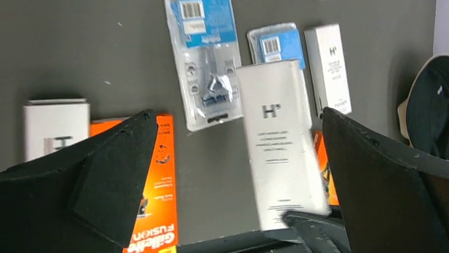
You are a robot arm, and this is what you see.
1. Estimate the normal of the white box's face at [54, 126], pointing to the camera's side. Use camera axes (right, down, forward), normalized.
[0.47, 0.13, -0.87]
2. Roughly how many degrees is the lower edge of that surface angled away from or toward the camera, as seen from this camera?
7 deg away
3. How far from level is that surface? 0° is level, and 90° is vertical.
2 deg
